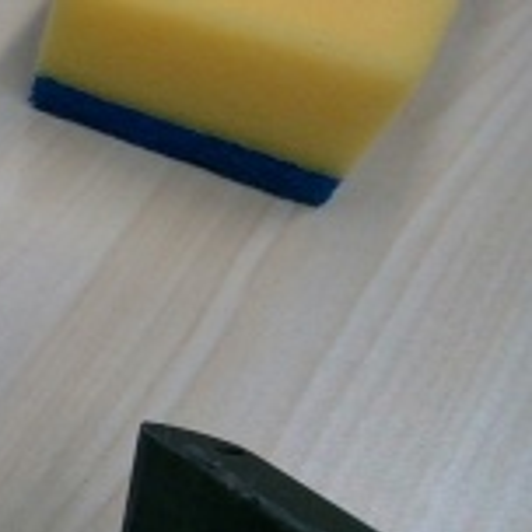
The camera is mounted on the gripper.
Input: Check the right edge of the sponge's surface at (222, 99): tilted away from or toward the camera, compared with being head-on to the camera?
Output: toward the camera
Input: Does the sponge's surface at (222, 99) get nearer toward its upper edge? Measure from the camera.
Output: yes
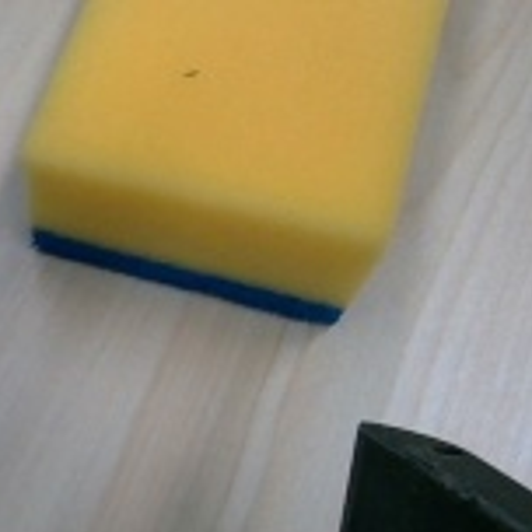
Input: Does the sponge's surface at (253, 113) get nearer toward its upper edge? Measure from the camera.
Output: no
